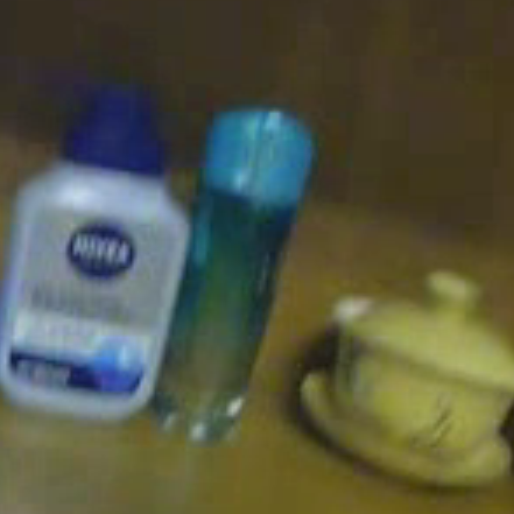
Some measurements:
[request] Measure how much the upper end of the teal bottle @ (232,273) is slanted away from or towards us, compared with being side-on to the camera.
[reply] 17° towards
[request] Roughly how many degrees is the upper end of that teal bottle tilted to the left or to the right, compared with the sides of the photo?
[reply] 12° right
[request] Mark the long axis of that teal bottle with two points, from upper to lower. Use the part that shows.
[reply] (263,105) and (192,441)
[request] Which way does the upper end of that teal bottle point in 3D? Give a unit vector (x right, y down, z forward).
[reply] (0.22, -0.94, -0.26)
